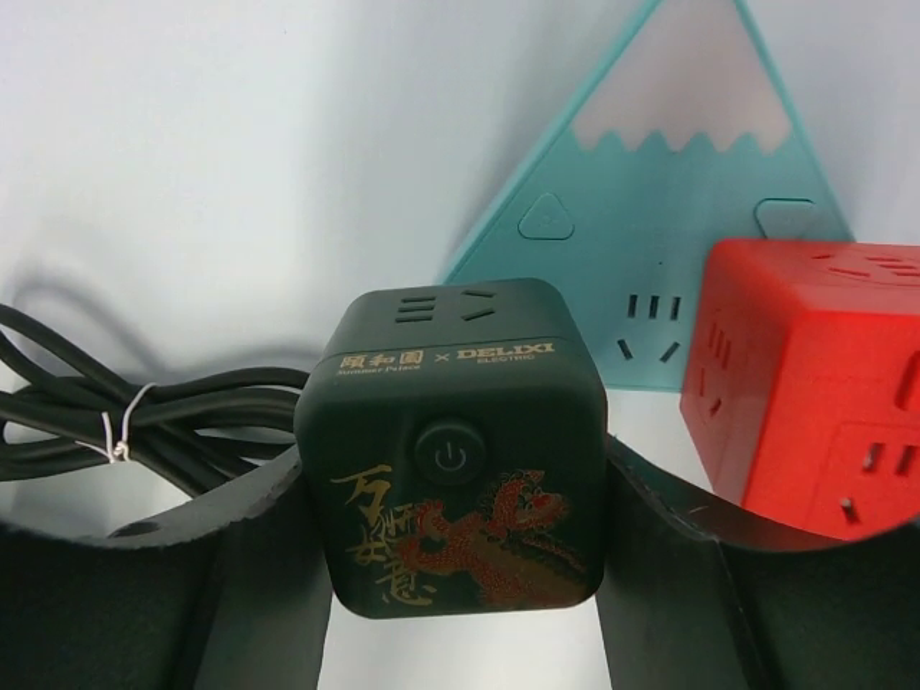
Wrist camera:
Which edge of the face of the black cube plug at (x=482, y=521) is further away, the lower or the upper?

Lower.

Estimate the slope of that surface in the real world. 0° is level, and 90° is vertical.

9°.

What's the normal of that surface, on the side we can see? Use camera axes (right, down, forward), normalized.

[-0.02, 0.32, -0.95]

